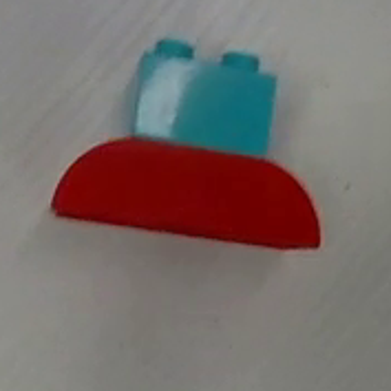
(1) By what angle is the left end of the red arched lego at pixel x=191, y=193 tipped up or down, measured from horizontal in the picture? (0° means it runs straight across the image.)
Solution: 10 deg up
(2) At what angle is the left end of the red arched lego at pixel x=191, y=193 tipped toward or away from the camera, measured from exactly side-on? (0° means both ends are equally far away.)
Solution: 7 deg toward the camera
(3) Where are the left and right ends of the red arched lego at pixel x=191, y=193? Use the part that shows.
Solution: x=57, y=171 and x=324, y=216
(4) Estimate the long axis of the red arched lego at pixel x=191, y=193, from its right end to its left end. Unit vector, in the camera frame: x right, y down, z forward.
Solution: [-0.98, -0.17, -0.13]
